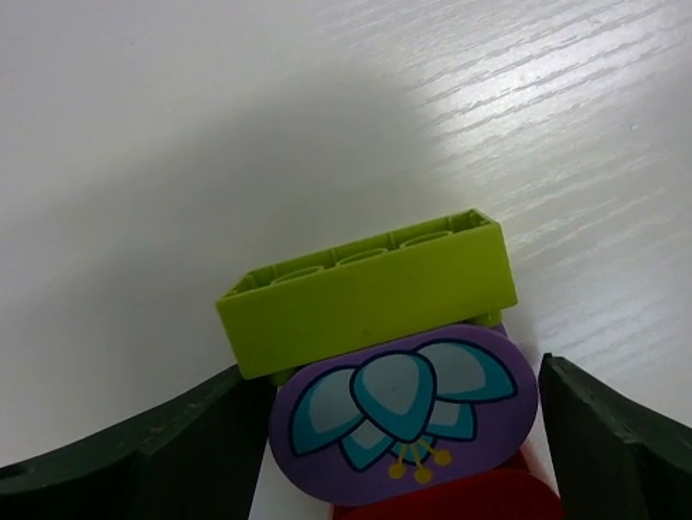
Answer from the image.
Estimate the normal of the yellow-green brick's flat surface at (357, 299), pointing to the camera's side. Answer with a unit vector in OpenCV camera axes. x=-0.08, y=0.15, z=-0.99
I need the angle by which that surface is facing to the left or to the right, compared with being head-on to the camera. 4° to the left.
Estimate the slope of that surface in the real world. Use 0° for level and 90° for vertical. 2°.
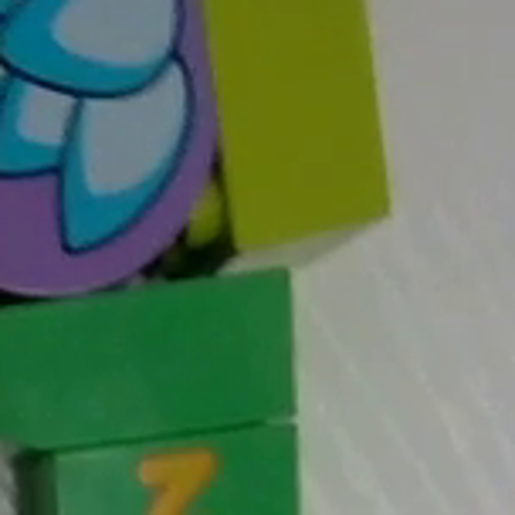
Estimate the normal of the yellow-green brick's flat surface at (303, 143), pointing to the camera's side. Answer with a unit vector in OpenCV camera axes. x=0.34, y=-0.10, z=-0.93
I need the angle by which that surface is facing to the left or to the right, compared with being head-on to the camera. 21° to the right.
